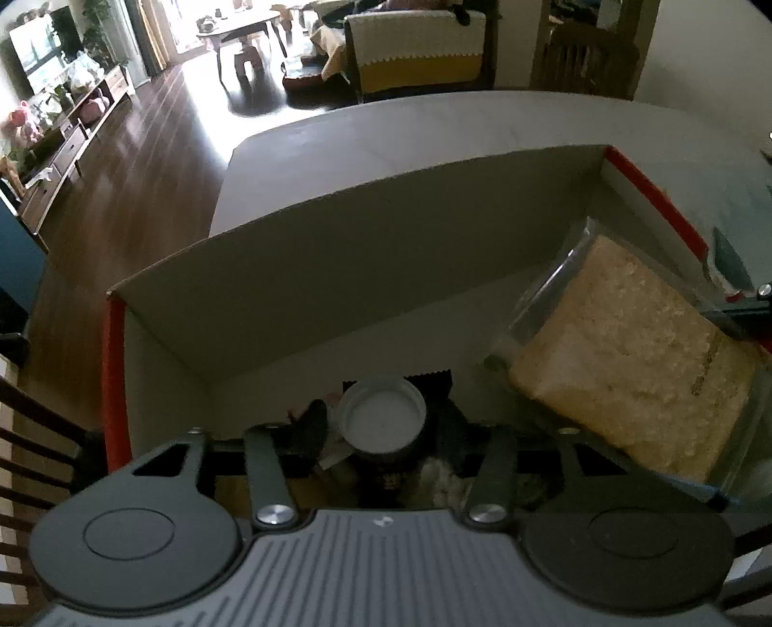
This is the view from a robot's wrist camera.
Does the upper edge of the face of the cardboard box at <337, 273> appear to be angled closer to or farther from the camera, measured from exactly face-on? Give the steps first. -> Normal (right, down, forward): x=0.36, y=0.75, z=-0.56
Result: closer
